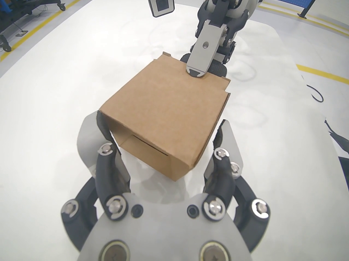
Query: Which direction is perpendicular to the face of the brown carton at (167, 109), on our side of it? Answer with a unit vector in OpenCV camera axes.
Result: (0.14, -0.43, -0.89)
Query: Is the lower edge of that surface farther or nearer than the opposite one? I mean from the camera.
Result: Nearer.
